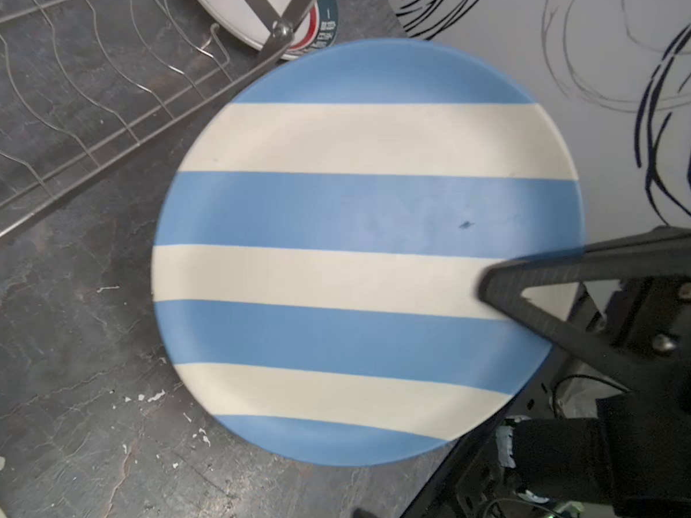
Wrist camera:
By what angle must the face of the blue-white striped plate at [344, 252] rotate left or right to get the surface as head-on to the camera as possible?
Turn it 15 deg left.
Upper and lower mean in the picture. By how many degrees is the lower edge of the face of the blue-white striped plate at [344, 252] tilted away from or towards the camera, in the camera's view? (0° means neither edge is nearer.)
11 deg away from the camera.
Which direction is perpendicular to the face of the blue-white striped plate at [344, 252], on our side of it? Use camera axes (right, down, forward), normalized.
[0.26, 0.20, -0.94]
